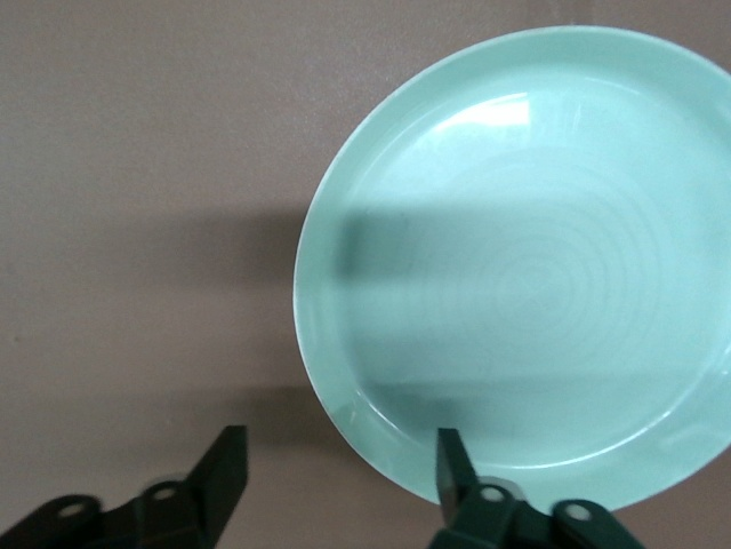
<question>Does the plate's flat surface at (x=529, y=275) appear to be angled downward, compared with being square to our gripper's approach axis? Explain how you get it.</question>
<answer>Normal (right, down, forward): [-0.05, 0.22, -0.97]
Fingers: [0.01, -0.08, 1.00]
Result: yes</answer>
